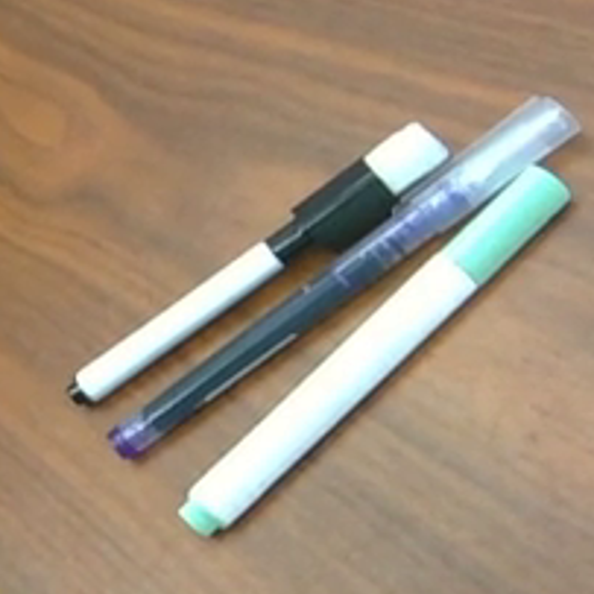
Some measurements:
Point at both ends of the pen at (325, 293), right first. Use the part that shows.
(565, 110) and (117, 451)
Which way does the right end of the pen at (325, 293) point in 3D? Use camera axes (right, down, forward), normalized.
x=0.77, y=-0.64, z=-0.04
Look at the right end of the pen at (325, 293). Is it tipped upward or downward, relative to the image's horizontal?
Up.
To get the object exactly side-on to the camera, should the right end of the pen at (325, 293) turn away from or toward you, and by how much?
Turn it 1° away from me.
